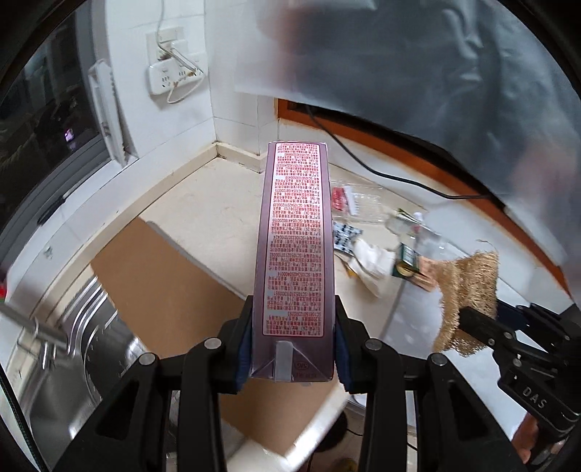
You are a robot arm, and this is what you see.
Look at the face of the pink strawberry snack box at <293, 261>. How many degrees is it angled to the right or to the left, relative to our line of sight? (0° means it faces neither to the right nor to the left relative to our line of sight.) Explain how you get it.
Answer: Normal (right, down, forward): (0.02, -0.38, -0.93)
Result: to the right by 2 degrees
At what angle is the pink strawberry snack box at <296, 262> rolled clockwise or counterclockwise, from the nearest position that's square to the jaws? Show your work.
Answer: Ends: upper <297, 141>; lower <293, 382>
Axis, lower to upper (right, down, forward): (0.03, -0.92, 0.38)
Fingers: (-0.02, -0.22, 0.97)
Result: clockwise by 2 degrees
